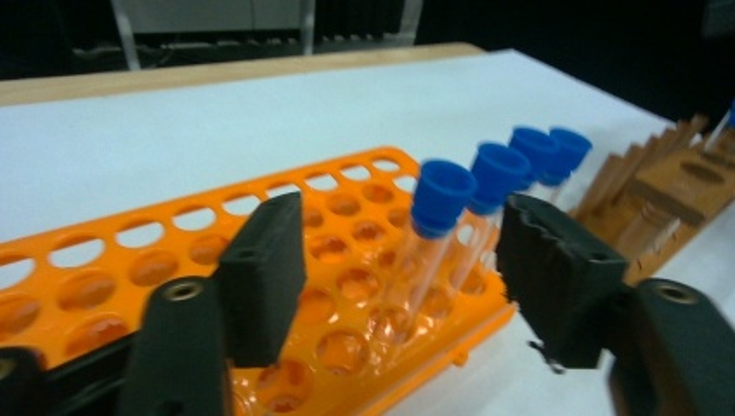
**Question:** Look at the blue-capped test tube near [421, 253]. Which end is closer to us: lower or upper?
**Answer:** Upper.

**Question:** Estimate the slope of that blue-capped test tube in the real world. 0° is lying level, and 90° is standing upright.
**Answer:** 84°.

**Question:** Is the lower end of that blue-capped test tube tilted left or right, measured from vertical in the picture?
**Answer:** Left.

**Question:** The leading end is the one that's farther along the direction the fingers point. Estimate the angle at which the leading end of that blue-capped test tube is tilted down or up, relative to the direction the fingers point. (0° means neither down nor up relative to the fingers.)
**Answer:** 61° down.

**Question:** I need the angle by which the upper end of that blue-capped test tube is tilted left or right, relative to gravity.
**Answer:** 1° right.

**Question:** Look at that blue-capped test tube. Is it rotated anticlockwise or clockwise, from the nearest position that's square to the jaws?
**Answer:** Clockwise.

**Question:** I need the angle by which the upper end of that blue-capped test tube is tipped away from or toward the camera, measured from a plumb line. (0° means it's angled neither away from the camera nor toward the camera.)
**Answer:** 6° toward.

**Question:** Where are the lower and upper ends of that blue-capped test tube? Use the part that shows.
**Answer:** [386, 346] and [454, 164]

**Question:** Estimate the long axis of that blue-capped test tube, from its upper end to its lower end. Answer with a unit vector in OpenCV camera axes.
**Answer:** x=-0.12, y=0.69, z=0.72

